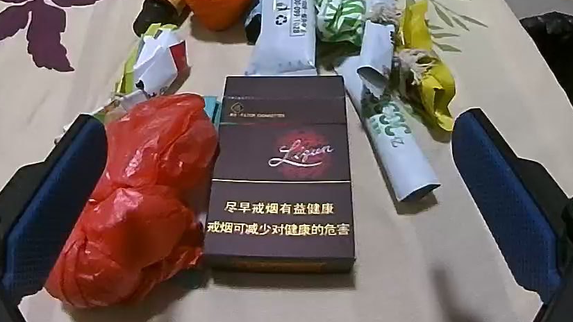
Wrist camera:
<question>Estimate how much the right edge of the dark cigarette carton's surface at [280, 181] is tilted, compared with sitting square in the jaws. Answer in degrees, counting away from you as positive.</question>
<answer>-4</answer>
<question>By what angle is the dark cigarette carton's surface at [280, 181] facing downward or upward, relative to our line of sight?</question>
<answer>Up by 27 degrees.</answer>
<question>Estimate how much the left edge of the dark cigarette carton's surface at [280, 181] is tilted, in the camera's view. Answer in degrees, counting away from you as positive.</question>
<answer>3</answer>
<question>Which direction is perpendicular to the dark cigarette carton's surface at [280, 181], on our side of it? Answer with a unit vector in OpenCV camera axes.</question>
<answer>[-0.03, -0.49, -0.87]</answer>
